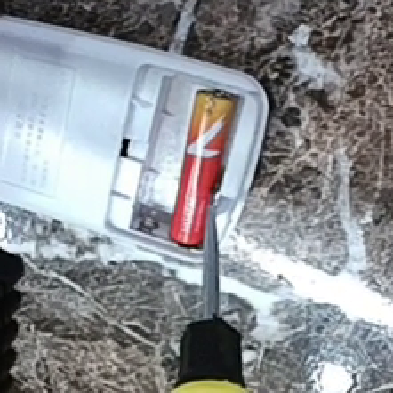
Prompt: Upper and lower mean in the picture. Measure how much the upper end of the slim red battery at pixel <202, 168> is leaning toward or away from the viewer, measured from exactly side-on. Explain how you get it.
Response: Ends: upper <220, 91>; lower <184, 246>
Axis, lower to upper (right, down, forward): [0.22, -0.95, -0.23]
Result: toward by 11°

